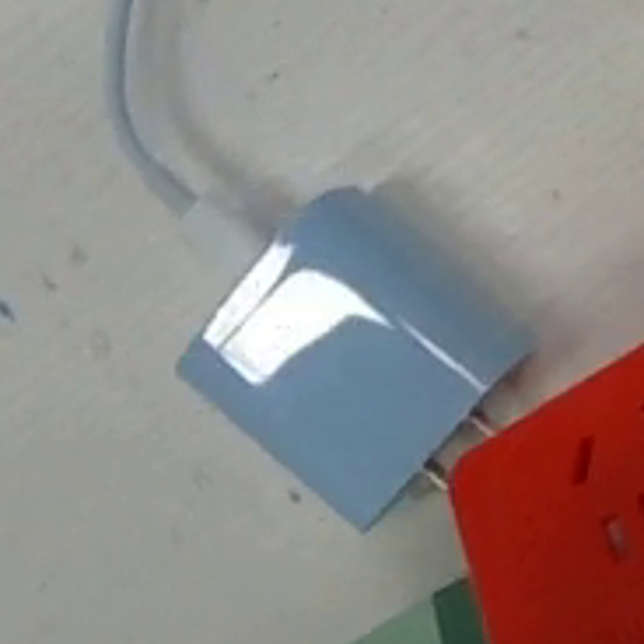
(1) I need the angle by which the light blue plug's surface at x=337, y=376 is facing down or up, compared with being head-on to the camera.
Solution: 11 deg down
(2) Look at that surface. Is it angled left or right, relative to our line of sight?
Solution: left
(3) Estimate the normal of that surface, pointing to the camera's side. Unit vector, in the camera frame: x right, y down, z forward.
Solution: (-0.35, 0.15, -0.92)
